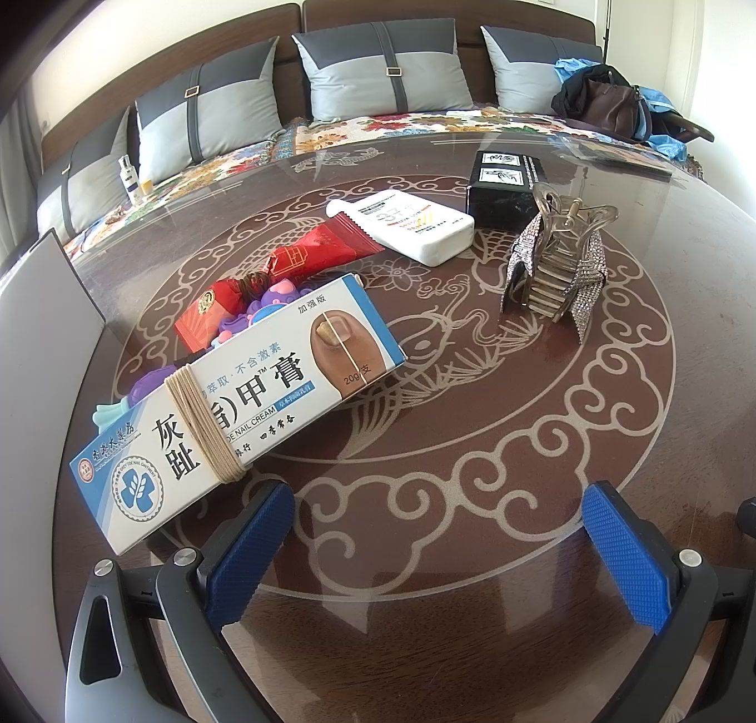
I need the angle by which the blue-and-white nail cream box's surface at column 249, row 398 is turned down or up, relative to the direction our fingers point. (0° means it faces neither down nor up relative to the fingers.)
up by 25°

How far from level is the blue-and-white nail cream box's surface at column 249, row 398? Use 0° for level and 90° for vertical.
33°

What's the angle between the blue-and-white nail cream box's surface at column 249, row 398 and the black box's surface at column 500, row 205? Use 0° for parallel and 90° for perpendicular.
66°

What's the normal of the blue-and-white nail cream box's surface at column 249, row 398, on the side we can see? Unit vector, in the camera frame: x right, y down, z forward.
x=0.20, y=-0.22, z=-0.96

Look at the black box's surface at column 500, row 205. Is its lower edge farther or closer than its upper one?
farther

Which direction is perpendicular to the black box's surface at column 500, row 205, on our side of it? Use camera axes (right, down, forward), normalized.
x=-0.24, y=0.73, z=-0.64

